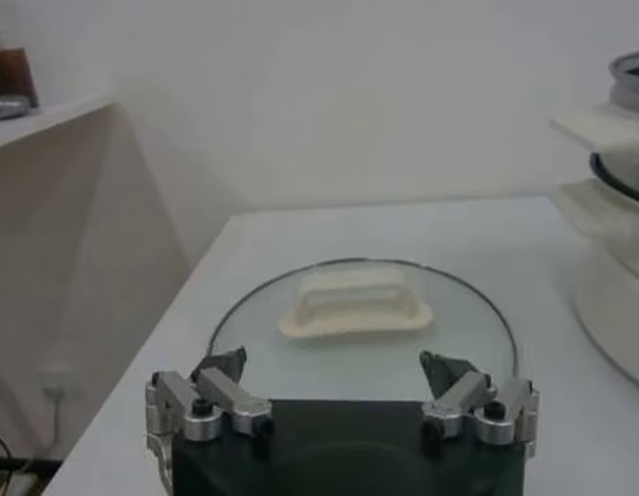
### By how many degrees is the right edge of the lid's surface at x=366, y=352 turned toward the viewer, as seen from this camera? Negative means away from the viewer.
4

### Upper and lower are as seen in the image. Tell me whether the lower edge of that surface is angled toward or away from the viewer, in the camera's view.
Toward.

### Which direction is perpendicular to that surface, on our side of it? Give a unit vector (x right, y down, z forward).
(-0.11, -0.85, -0.51)

